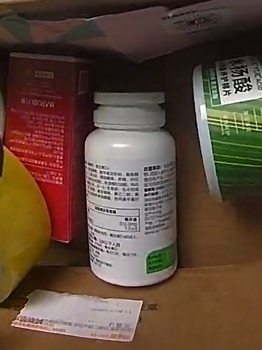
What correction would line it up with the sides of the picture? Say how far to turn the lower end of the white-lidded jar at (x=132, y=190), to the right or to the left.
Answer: turn it to the left by 1°
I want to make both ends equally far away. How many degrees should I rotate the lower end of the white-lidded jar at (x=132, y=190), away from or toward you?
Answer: turn it toward me by 13°
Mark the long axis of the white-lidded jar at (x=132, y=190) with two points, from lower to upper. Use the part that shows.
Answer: (x=135, y=286) and (x=130, y=92)
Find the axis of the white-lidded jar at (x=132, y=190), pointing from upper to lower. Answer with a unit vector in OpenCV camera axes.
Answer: x=0.01, y=0.99, z=0.17
